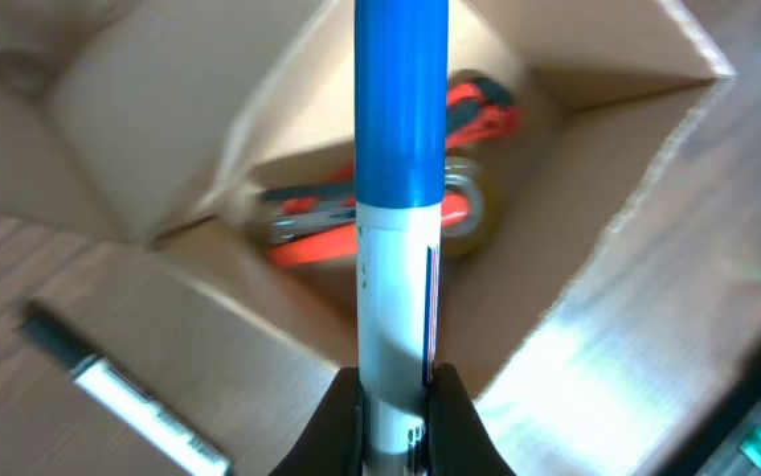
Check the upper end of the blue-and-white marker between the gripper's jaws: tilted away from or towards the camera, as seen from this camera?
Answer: towards the camera
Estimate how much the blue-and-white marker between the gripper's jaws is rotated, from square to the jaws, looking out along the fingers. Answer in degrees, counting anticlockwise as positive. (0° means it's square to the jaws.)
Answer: 0
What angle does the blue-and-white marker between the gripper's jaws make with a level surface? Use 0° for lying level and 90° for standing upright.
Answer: 5 degrees
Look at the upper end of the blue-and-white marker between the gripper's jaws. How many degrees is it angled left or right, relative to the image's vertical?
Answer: right by 1 degree
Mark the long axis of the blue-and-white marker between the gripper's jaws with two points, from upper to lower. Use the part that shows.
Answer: [404, 0] and [392, 474]
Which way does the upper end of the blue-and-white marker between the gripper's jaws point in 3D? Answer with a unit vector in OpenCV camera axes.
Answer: x=0.02, y=-0.97, z=-0.23
